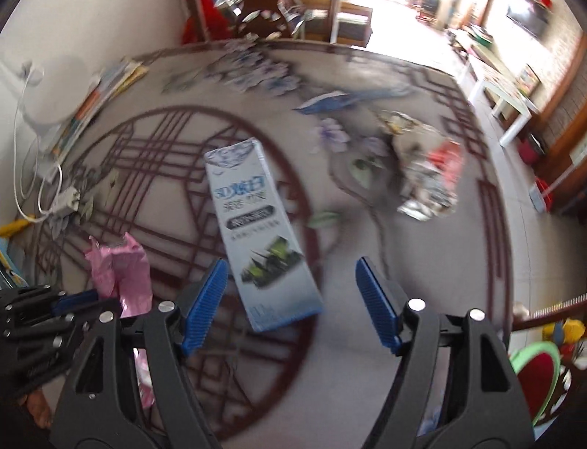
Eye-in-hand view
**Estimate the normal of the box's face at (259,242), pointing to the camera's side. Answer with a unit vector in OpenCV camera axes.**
[0.00, -0.38, -0.92]

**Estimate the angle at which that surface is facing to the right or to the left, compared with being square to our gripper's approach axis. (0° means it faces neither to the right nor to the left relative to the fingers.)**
1 degree to the left

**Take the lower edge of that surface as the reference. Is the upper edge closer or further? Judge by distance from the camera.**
Further

